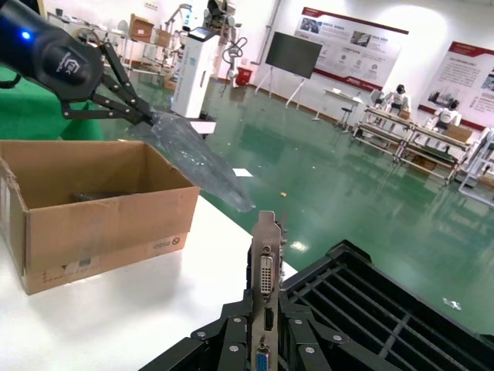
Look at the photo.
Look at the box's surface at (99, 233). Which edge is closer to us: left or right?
Left.
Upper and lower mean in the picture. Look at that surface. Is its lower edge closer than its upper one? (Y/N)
N
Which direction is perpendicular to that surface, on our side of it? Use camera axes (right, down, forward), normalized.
(0.69, 0.47, -0.56)
